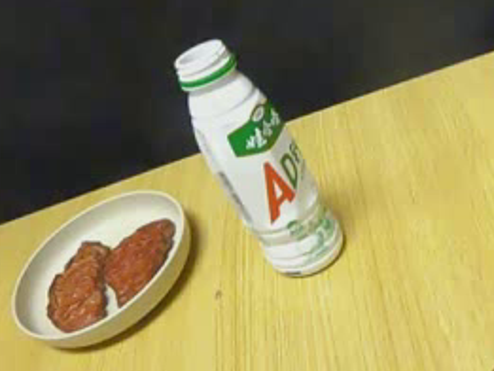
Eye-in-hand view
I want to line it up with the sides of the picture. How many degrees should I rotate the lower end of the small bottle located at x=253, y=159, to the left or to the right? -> Turn it left by 28 degrees.
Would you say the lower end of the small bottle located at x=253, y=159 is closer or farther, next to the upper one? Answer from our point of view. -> Farther.
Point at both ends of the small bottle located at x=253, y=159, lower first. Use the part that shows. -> x=318, y=271 and x=196, y=45
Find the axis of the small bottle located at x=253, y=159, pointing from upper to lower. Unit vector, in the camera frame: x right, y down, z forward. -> (0.42, 0.82, 0.39)
